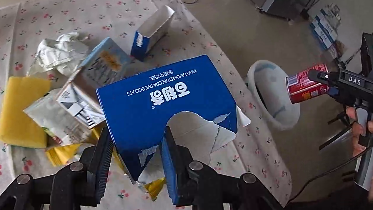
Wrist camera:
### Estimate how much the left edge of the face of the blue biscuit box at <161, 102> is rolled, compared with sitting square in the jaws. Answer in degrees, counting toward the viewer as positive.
1

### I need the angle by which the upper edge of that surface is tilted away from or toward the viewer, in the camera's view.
away by 22 degrees

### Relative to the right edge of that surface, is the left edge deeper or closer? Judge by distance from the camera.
closer

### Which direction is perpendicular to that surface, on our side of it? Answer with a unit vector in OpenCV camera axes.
(0.28, -0.35, -0.89)

